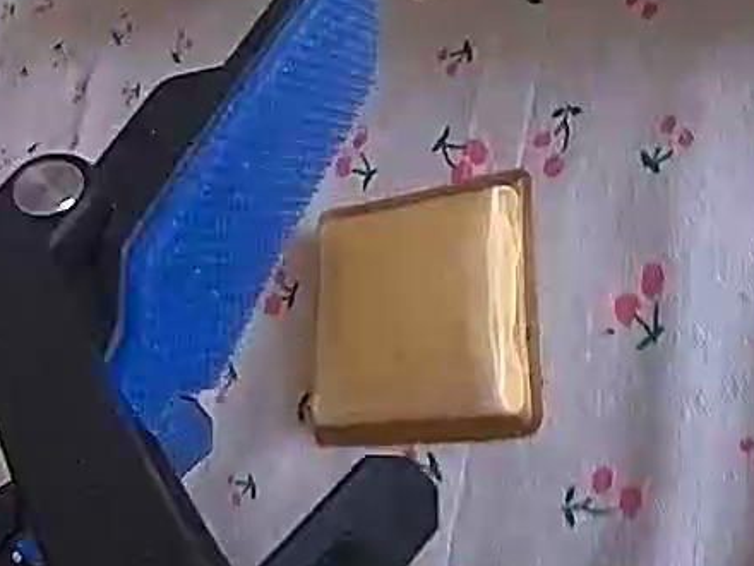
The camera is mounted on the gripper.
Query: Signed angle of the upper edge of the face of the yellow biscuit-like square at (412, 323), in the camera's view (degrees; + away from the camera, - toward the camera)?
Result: 16
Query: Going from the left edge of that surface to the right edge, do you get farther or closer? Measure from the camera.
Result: closer
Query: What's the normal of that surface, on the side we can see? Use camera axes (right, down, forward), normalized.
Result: (-0.68, -0.24, -0.70)
